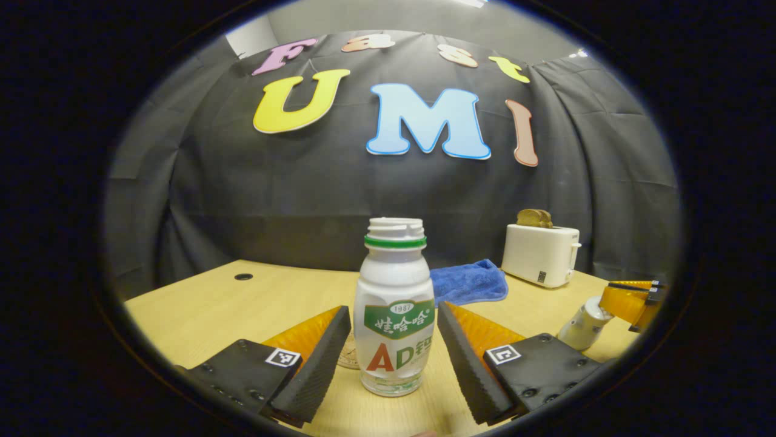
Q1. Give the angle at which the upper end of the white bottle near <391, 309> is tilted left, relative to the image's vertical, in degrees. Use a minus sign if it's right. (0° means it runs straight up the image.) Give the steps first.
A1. Ends: upper <396, 217>; lower <385, 395>
Result: -4

